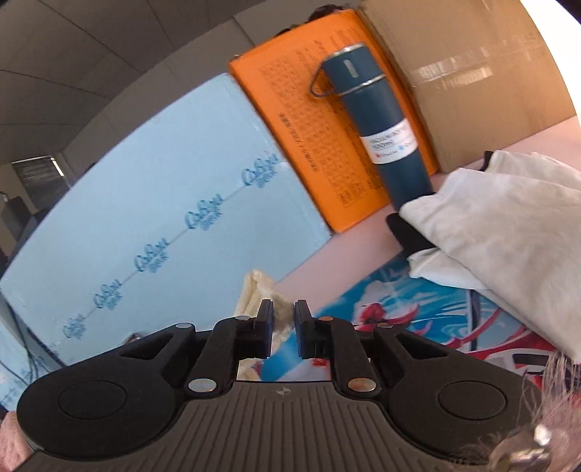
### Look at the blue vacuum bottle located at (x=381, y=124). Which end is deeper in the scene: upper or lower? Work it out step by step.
Ends: upper (x=339, y=49); lower (x=414, y=204)
Axis, lower to upper (right, down, forward): [-0.50, -0.76, -0.41]
Result: Lower

